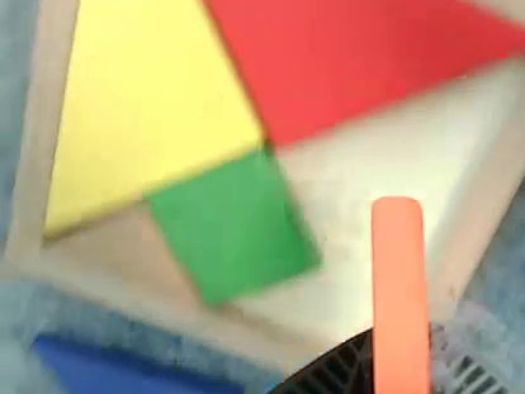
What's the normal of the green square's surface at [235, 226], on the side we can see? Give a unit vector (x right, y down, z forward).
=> (-0.30, 0.30, -0.91)
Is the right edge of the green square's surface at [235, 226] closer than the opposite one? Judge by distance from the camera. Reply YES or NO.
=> YES
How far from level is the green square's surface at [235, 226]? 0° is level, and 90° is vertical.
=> 4 degrees.
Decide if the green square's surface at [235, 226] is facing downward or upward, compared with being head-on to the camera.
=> Down.
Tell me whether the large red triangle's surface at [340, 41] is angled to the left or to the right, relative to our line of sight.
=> Left.
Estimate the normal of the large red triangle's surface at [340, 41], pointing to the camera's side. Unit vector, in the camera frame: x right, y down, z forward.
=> (-0.29, 0.29, -0.91)
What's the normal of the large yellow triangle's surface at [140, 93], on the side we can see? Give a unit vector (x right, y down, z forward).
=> (-0.30, 0.29, -0.91)
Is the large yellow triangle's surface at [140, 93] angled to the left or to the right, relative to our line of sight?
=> Left.
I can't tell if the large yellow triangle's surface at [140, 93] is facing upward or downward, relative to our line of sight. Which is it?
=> Down.
